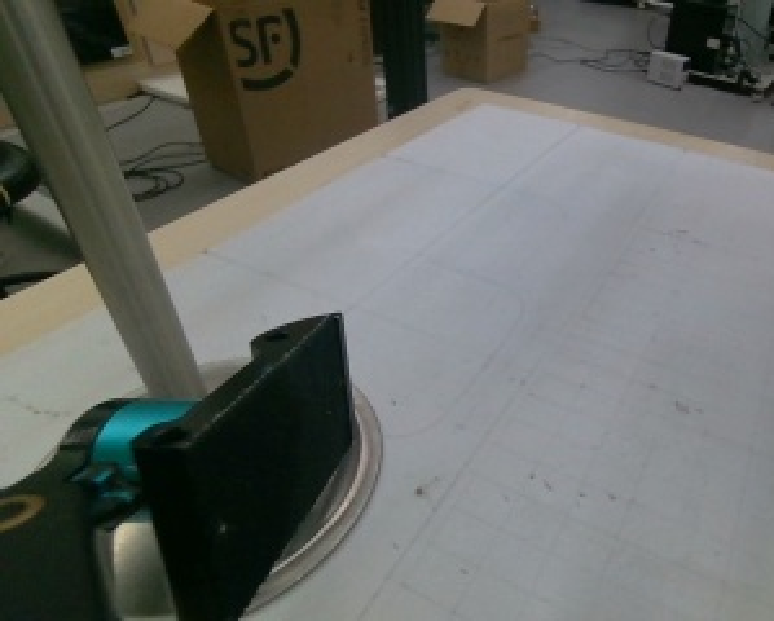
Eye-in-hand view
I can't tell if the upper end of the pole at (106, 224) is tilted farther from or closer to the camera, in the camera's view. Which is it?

Closer to the camera.

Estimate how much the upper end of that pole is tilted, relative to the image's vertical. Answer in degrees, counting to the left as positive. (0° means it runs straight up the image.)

23

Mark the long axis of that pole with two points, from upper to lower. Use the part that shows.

(10, 1) and (179, 403)

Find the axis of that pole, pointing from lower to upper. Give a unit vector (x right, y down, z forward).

x=-0.07, y=-0.80, z=-0.59

